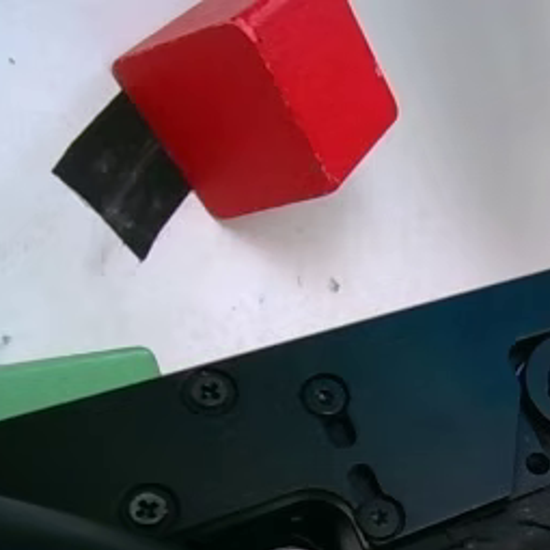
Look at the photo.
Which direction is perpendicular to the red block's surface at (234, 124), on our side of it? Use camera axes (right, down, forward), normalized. x=-0.46, y=0.62, z=-0.64
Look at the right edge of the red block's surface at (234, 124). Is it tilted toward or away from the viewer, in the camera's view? toward the viewer
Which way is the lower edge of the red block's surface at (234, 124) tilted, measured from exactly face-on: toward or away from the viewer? away from the viewer
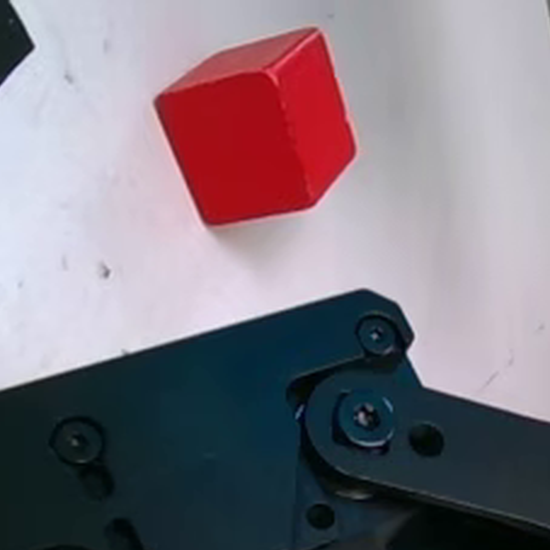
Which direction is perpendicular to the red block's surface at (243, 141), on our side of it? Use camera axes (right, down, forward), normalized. x=-0.44, y=0.46, z=-0.77
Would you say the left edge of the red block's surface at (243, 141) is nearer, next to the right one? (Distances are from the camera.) no
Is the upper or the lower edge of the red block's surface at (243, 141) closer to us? the upper edge
